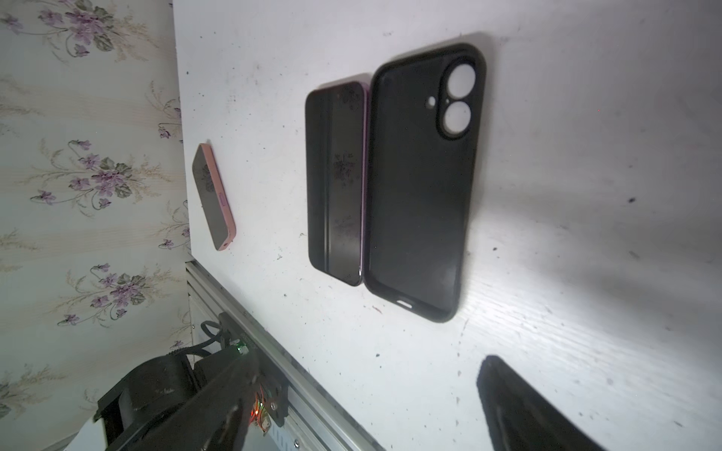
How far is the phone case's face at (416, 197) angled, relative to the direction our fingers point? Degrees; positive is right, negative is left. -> -43
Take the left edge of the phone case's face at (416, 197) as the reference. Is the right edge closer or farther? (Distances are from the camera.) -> closer
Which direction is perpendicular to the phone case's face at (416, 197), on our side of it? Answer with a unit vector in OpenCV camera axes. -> (-0.67, 0.14, -0.73)
